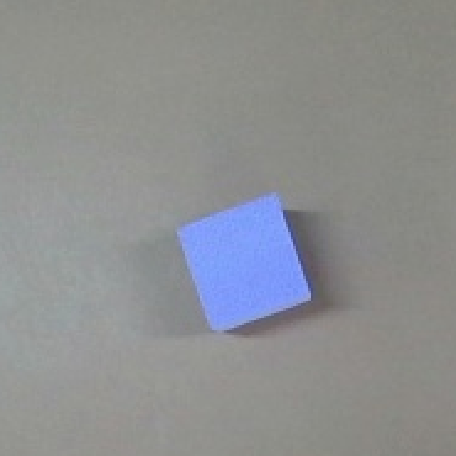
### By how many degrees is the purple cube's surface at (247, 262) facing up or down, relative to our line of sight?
3° up

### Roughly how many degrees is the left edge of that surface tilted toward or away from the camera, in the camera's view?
3° away

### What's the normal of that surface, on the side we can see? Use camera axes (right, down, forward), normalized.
(-0.07, -0.09, -0.99)

